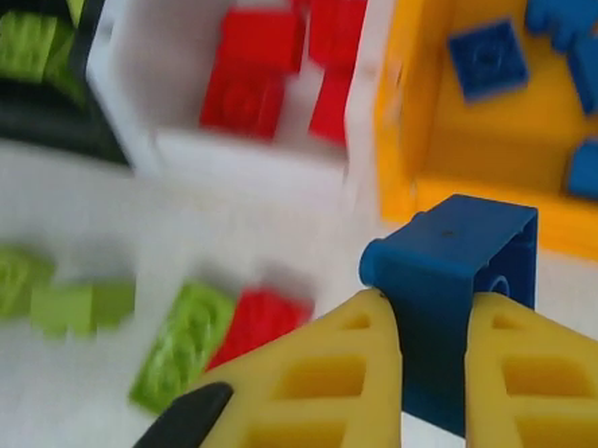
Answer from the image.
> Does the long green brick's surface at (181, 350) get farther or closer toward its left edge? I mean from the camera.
Farther
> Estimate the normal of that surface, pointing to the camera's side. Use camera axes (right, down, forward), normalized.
[-0.36, 0.00, -0.93]
